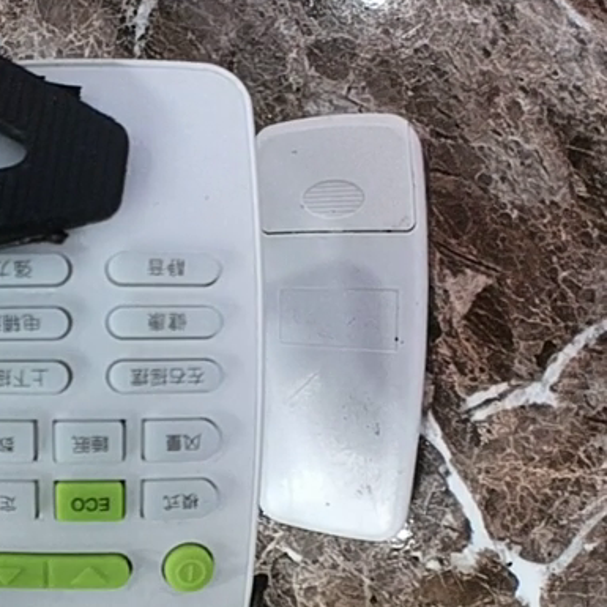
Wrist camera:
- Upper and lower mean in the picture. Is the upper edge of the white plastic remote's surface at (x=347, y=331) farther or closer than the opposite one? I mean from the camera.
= closer
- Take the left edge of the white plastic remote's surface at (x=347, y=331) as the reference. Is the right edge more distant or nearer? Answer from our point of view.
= nearer
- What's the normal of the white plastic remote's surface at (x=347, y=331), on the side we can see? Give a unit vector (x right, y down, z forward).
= [-0.29, 0.11, -0.95]
